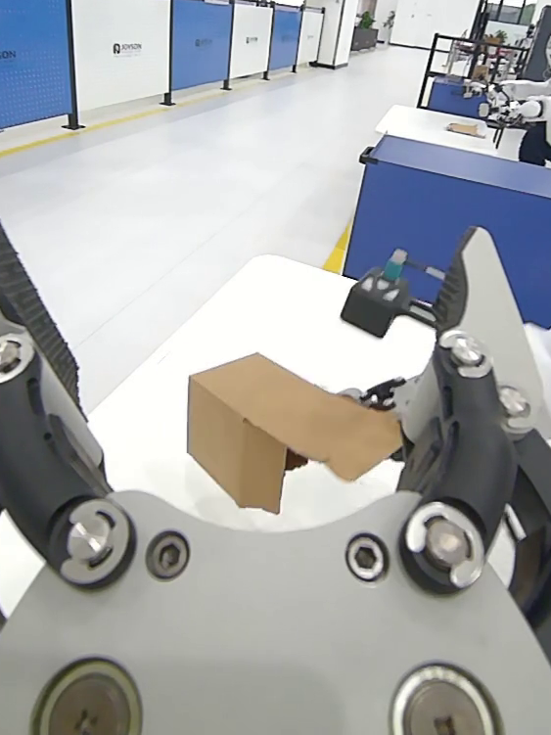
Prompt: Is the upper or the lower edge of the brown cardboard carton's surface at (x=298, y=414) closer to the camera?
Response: Lower.

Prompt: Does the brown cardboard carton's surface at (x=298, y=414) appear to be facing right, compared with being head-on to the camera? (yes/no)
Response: Yes.

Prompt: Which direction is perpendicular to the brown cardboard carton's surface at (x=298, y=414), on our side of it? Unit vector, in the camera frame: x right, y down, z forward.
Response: x=0.12, y=-0.87, z=-0.48

